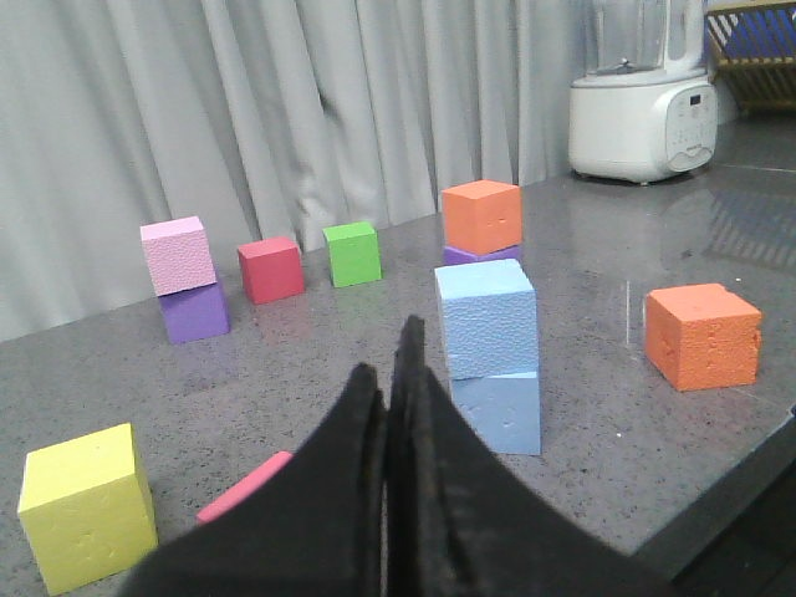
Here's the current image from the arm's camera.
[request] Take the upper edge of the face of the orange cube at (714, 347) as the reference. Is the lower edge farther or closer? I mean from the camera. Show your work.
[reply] Normal (right, down, forward): [0.03, 0.36, -0.93]
Result: Farther.
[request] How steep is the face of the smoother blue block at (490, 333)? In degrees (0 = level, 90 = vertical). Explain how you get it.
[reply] Normal (right, down, forward): [-0.01, 0.35, -0.94]
Up: [-0.11, -0.91, -0.40]
Result: 87°.
